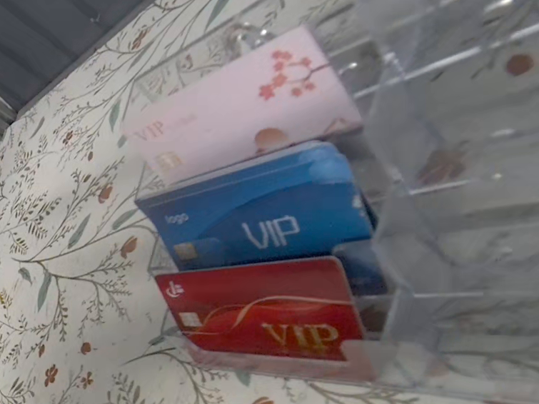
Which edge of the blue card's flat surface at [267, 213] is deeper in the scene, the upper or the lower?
The lower edge.

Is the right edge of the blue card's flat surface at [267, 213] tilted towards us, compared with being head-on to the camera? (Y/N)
Y

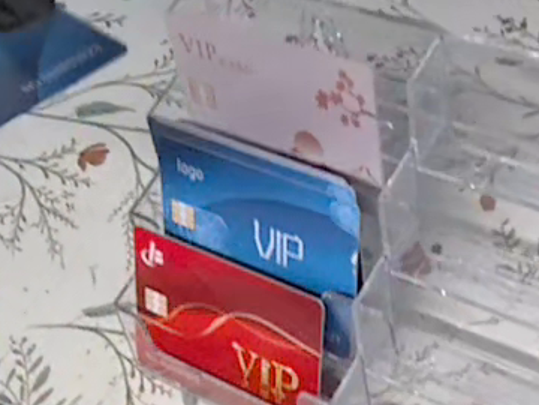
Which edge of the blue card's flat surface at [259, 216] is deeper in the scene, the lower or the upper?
The lower edge.

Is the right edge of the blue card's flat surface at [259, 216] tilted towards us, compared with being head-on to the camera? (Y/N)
Y

